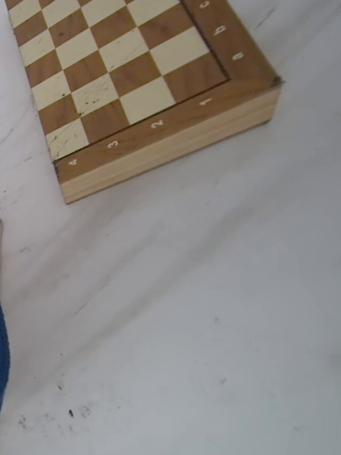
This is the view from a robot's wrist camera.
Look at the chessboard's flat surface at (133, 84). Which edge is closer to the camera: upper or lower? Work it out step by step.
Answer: Normal (right, down, forward): x=-0.02, y=-0.47, z=-0.88
Result: Lower.
